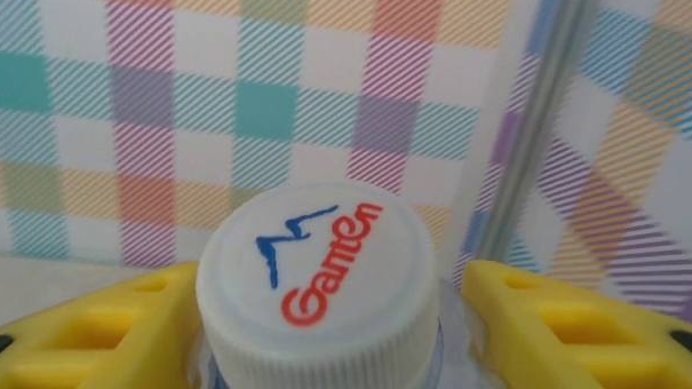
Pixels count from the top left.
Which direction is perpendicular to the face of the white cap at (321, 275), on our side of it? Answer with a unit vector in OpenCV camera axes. x=-0.02, y=-0.72, z=-0.70
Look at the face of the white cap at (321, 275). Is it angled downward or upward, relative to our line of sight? upward
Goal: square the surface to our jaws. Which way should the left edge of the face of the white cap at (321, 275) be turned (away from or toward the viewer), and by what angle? turn it 1° toward the viewer
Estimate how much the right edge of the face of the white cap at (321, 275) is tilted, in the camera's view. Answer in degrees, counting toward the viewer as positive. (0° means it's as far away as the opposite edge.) 4
